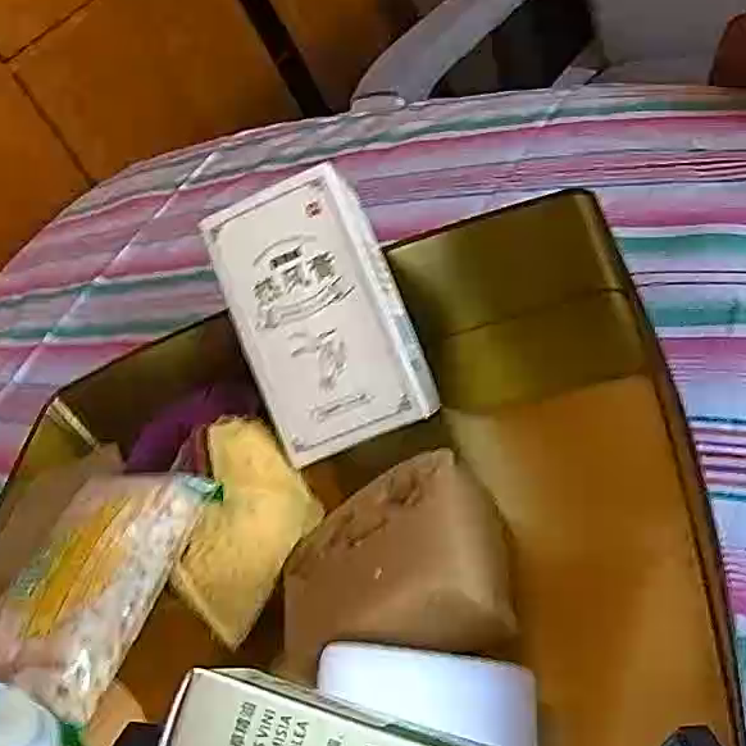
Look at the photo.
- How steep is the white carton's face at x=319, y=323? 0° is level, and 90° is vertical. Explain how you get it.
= Normal (right, down, forward): (-0.13, 0.01, -0.99)
Up: (-0.42, -0.69, -0.59)
Result: 51 degrees.
